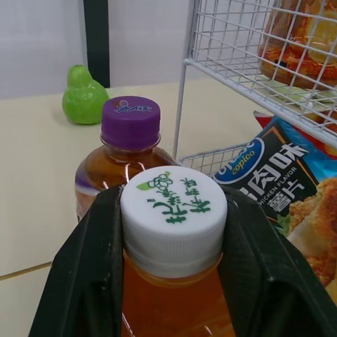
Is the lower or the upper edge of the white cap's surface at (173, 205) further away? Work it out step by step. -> Normal (right, down, forward): x=0.01, y=-0.84, z=-0.55
Result: Upper
